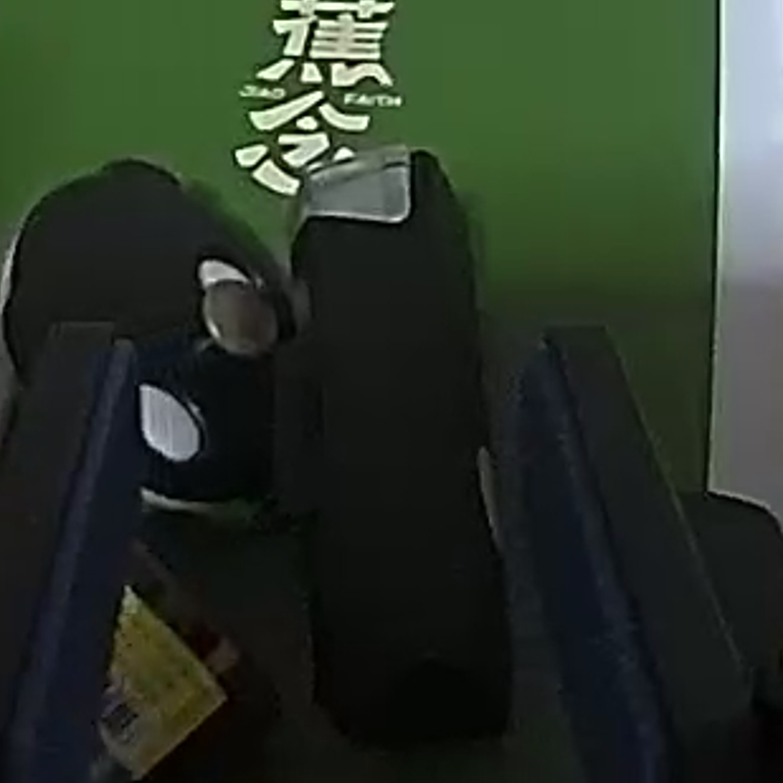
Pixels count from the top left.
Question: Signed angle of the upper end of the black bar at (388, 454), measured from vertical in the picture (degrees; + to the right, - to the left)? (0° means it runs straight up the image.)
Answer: -3

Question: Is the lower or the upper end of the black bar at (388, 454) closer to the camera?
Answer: The lower end

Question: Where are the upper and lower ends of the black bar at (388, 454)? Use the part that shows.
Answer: (370, 154) and (404, 751)

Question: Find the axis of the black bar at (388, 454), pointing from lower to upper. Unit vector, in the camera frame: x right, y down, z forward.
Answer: [-0.05, -0.86, 0.51]

